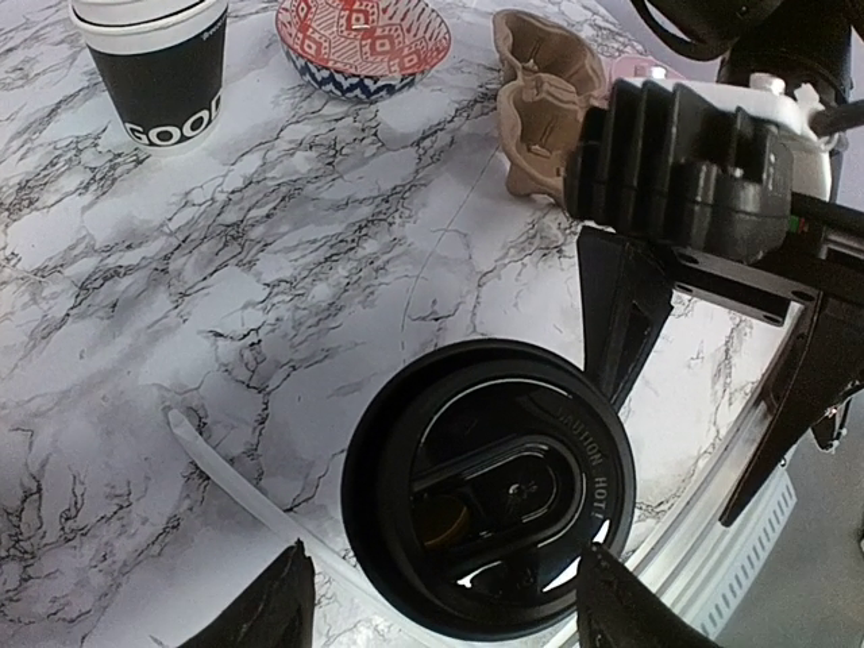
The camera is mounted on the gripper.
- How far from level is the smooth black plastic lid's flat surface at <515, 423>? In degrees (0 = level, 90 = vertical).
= 6°
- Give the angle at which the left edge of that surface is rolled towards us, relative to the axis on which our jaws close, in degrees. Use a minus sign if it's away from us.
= 13
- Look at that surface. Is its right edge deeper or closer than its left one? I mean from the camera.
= deeper
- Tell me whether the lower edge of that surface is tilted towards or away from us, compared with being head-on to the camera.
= towards
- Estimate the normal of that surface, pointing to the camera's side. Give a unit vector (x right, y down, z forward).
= [0.19, -0.36, -0.92]
